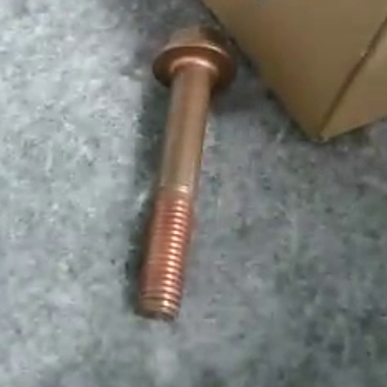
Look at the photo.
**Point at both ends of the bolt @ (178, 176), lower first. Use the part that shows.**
(155, 317) and (202, 29)

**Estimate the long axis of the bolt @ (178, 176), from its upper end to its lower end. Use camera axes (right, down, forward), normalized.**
[-0.12, 0.86, -0.49]

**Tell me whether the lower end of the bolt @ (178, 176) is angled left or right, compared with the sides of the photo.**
Left

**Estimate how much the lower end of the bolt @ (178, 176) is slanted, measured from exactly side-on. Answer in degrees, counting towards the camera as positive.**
32

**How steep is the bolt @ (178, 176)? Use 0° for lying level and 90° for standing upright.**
4°

